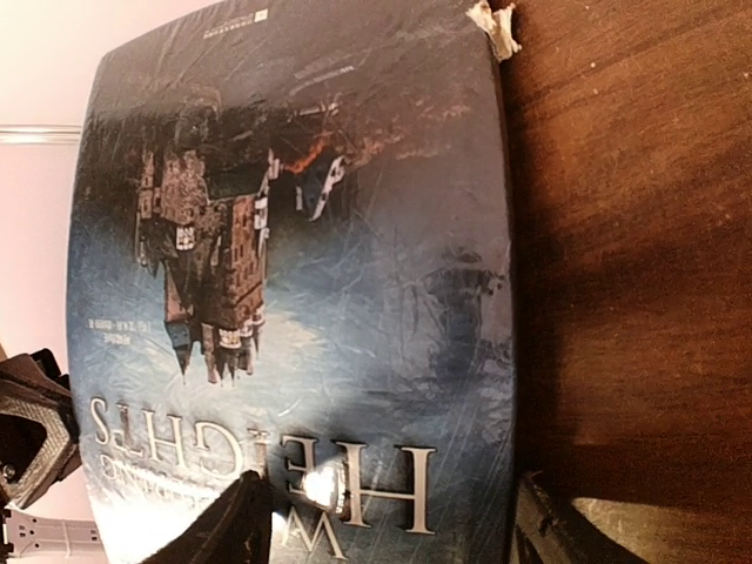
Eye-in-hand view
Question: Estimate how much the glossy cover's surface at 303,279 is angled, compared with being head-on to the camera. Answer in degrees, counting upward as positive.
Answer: 4

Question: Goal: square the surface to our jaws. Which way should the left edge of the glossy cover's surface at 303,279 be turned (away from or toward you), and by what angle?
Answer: Turn it 12° toward me

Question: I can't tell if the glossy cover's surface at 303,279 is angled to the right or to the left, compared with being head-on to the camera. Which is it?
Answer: To the left

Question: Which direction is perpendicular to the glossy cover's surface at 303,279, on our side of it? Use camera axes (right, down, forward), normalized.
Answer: (-0.23, -0.05, -0.97)

